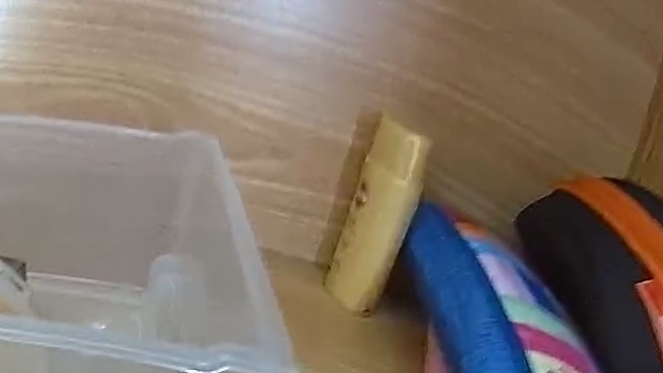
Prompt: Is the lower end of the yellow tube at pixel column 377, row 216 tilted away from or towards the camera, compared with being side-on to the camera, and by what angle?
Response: Away by 16 deg.

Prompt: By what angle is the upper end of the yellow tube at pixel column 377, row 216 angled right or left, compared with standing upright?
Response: Left by 1 deg.

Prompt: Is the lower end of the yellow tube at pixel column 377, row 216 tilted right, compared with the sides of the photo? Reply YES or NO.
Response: NO

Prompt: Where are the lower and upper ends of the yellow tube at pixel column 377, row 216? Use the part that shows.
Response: column 344, row 309 and column 405, row 122

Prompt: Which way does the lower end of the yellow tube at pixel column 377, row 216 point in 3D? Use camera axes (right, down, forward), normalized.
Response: (-0.30, 0.92, 0.25)

